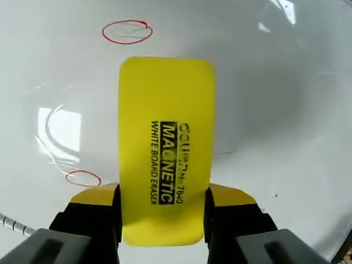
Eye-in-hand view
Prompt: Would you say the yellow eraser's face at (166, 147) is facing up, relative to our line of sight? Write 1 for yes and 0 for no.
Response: 0

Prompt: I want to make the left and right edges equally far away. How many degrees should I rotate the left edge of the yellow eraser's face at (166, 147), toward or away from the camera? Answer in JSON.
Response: {"turn": "away", "degrees": 6}

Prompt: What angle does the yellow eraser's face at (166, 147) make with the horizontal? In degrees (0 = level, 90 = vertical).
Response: 7 deg

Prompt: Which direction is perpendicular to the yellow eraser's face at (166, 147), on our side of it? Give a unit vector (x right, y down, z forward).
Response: (0.15, 0.10, -0.98)

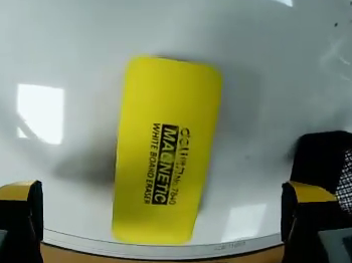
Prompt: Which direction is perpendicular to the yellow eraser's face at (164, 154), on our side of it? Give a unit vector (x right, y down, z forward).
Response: (0.15, 0.23, -0.96)

